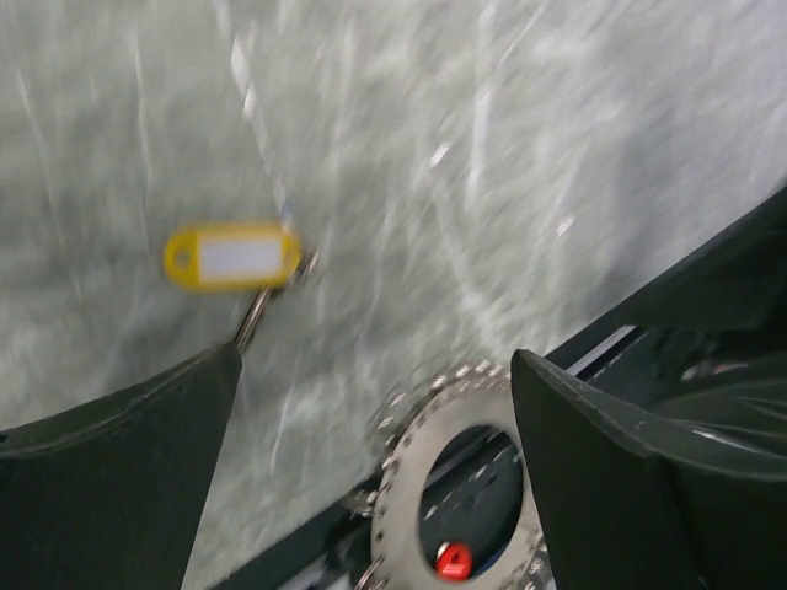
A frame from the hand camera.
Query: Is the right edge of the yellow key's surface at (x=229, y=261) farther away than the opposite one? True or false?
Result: True
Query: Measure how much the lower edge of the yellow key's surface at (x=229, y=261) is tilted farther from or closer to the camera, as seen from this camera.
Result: Farther from the camera by 3°
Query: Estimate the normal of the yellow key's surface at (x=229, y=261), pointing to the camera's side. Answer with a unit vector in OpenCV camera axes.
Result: (0.55, 0.11, -0.83)
